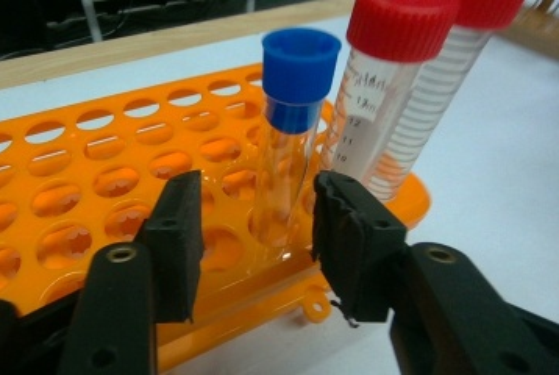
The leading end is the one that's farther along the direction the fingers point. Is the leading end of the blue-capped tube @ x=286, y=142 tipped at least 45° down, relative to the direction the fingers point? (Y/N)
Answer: Y
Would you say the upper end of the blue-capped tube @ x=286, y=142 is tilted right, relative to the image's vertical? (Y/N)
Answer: Y
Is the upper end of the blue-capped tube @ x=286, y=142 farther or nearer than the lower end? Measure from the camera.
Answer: nearer
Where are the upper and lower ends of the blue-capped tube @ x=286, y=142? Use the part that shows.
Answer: x=308, y=28 and x=266, y=245
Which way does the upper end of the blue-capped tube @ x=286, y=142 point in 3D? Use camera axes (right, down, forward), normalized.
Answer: x=0.13, y=-0.64, z=-0.76
